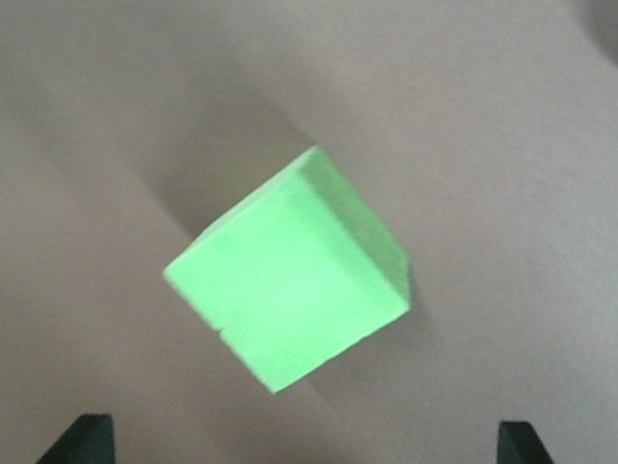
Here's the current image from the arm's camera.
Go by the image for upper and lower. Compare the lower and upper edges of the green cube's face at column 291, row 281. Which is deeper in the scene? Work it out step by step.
Normal (right, down, forward): x=-0.12, y=0.27, z=-0.95
Result: Lower
